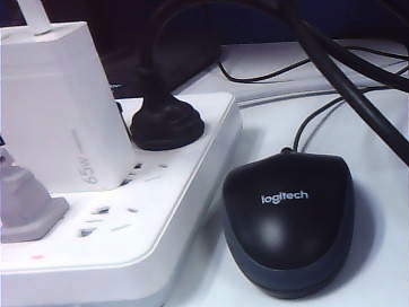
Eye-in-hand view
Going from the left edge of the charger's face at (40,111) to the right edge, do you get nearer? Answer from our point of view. yep
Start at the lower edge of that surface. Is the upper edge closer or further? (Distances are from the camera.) closer
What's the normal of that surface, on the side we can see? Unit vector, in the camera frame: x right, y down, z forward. [-0.20, 0.43, -0.88]
